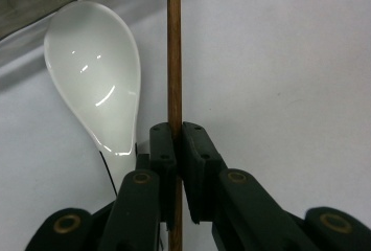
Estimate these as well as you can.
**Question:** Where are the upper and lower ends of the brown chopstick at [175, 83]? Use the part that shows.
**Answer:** [174, 0] and [175, 158]

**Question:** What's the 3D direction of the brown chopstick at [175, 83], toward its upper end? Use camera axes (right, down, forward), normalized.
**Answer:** (-0.01, -1.00, -0.04)

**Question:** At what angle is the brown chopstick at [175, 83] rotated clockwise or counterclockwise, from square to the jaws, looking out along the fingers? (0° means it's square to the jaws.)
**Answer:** 1° counterclockwise

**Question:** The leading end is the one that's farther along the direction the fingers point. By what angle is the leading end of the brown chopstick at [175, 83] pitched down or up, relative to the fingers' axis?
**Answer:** 75° up

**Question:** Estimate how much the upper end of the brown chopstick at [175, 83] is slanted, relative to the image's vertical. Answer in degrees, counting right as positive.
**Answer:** 0

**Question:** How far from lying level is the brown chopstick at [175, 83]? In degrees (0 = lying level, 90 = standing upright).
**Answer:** 1°

